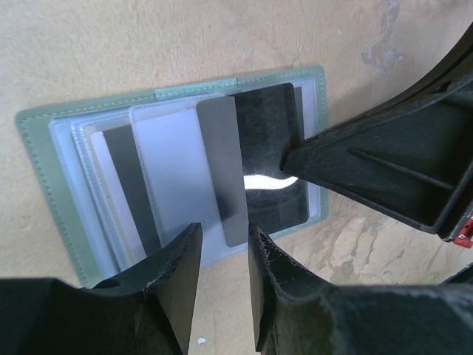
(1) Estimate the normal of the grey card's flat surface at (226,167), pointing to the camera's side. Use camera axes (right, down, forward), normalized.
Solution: (0.39, 0.26, -0.88)
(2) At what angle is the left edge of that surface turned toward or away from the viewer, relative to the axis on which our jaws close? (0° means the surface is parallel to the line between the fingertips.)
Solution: Toward the viewer by 23°.
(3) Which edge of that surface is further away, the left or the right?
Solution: The right edge.
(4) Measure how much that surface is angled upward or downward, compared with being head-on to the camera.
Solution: Downward by 14°.
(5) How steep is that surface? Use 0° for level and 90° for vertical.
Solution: 0°.
